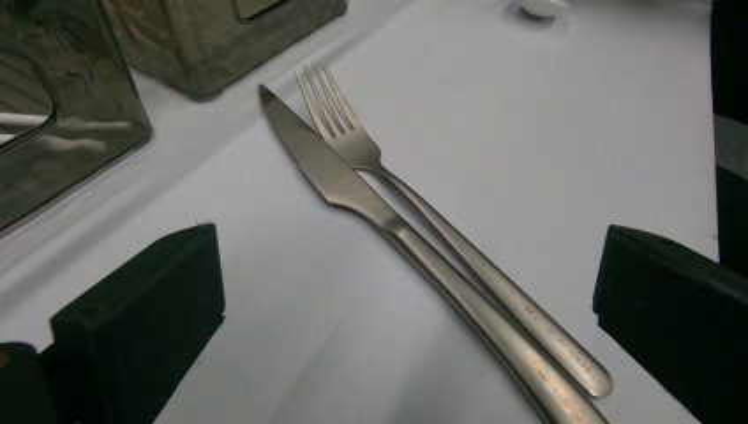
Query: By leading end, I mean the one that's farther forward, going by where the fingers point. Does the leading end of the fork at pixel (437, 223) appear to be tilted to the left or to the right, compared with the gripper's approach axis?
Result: Left
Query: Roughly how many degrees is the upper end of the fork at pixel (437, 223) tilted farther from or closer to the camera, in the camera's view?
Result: 25° farther
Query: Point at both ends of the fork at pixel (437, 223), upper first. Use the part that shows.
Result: (289, 76) and (607, 394)
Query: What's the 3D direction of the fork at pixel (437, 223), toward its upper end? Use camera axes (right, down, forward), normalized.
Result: [-0.60, -0.66, 0.45]
